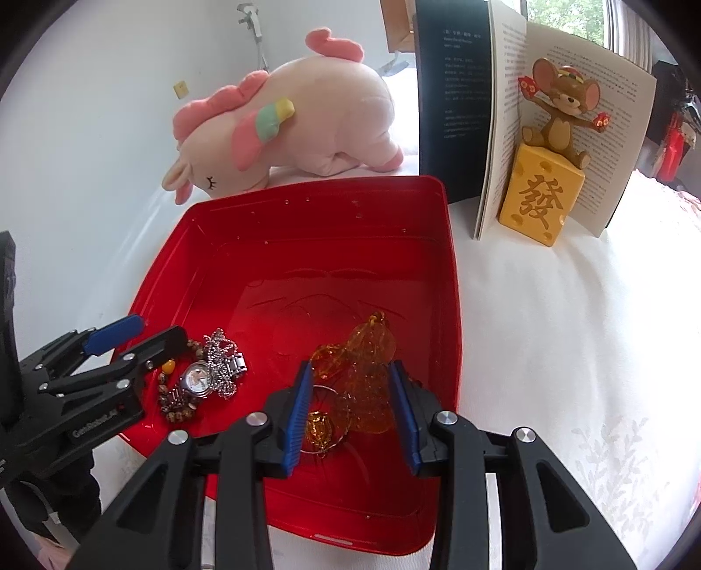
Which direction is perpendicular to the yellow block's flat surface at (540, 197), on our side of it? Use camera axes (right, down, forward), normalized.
x=-0.57, y=0.67, z=-0.48
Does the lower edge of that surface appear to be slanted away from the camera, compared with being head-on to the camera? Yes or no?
Yes
